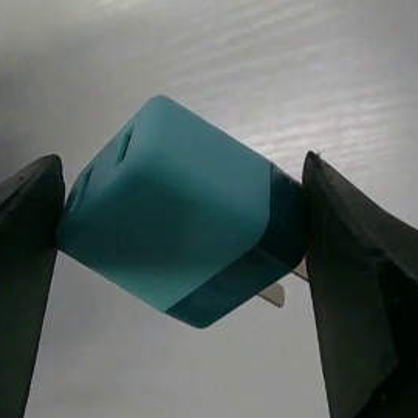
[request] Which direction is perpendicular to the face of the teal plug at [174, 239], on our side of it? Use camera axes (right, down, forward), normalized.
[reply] [-0.11, 0.64, -0.76]
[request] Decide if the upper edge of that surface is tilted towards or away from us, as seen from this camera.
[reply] Towards
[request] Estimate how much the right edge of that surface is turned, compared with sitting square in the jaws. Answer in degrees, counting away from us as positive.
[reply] -6
